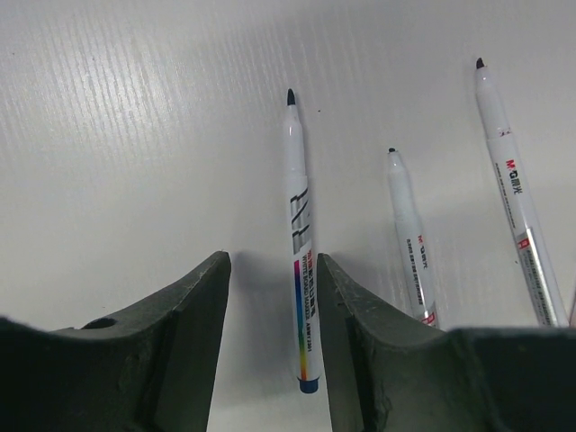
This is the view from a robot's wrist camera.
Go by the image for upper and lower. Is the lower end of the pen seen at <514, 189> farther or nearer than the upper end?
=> farther
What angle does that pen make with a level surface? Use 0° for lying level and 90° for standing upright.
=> 1 degree
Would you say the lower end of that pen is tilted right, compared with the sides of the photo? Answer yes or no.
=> yes
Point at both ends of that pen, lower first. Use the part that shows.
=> <555, 326> and <475, 60>
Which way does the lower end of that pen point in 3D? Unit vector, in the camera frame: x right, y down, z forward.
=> (0.37, 0.92, 0.12)
